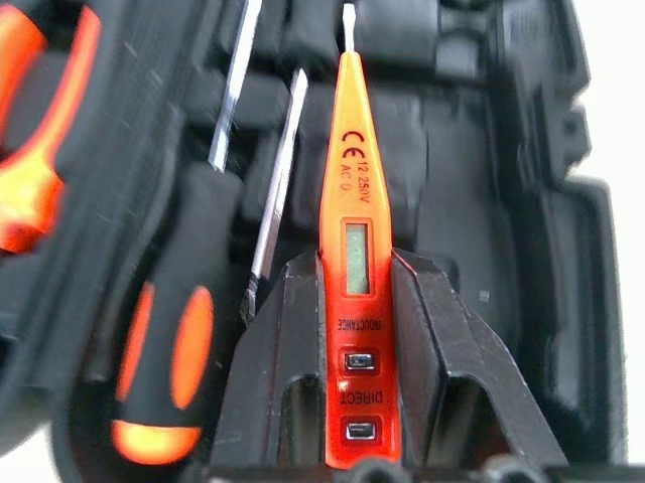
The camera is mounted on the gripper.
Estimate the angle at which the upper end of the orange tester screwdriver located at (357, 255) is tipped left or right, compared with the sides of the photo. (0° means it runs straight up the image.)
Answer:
2° left
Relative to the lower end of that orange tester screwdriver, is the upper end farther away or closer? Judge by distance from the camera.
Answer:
Farther away
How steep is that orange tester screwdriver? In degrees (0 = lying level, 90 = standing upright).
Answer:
7°
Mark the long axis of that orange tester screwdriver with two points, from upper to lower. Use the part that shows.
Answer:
(350, 48) and (363, 467)
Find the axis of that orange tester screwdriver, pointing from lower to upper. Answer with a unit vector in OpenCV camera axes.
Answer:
(-0.01, -0.97, 0.23)
